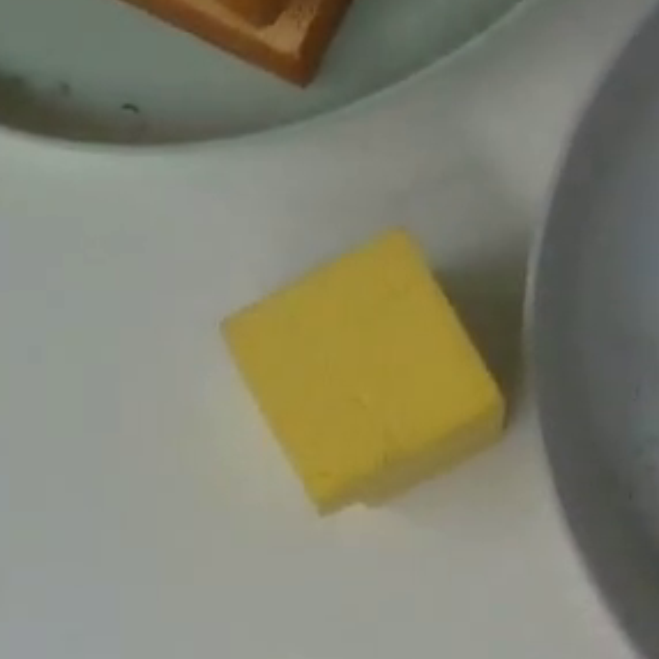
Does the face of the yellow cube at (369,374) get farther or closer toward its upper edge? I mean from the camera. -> farther
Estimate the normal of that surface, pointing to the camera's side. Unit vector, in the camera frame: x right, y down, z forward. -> x=-0.06, y=-0.21, z=-0.98
